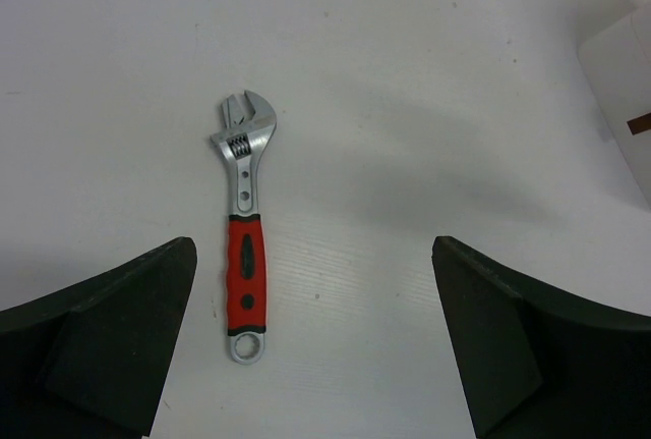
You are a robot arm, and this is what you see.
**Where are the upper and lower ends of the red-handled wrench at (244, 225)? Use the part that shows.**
(241, 90) and (249, 364)

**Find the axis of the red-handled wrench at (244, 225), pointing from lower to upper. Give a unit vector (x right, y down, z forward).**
[-0.07, -0.99, 0.14]

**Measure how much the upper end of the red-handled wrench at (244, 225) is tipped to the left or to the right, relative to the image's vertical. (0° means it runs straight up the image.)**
To the left by 2 degrees.

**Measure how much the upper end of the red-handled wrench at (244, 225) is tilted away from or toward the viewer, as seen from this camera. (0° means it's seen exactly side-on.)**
Away from the viewer by 9 degrees.

